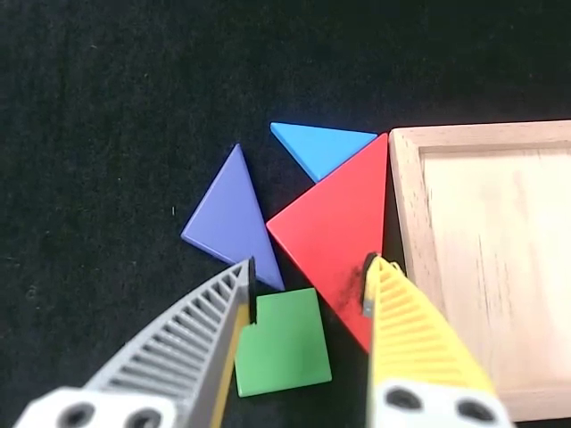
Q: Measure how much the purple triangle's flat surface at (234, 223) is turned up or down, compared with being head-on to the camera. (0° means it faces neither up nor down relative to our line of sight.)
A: up by 13 degrees
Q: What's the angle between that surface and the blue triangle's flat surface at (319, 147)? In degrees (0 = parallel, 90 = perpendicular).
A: 2 degrees
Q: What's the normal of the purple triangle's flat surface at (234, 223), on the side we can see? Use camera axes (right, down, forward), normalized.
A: (0.05, -0.24, -0.97)
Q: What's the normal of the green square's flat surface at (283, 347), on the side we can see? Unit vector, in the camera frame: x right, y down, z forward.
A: (0.05, -0.24, -0.97)
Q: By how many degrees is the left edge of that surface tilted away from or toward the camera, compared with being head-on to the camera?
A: toward by 2 degrees
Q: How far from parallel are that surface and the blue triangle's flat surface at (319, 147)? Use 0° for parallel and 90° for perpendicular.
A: 2 degrees
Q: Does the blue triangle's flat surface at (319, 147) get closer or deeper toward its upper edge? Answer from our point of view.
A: deeper
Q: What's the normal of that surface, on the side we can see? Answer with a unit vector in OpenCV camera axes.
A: (0.05, -0.22, -0.98)
